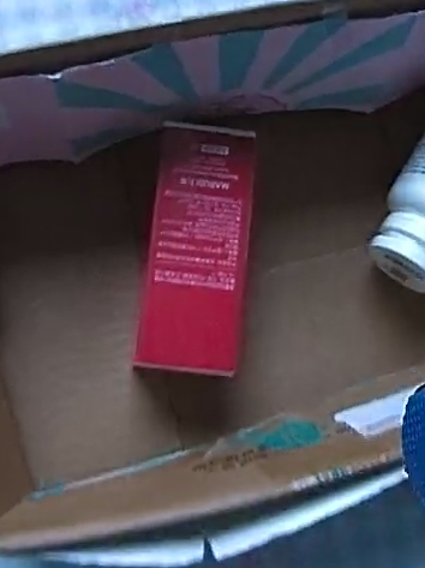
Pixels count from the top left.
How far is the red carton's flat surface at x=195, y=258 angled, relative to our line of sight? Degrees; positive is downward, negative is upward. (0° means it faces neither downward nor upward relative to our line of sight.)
-10
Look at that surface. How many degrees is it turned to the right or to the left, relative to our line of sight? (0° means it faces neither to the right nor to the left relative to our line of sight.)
Right by 7°
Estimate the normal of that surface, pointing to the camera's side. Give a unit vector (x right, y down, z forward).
[0.15, -0.15, -0.98]
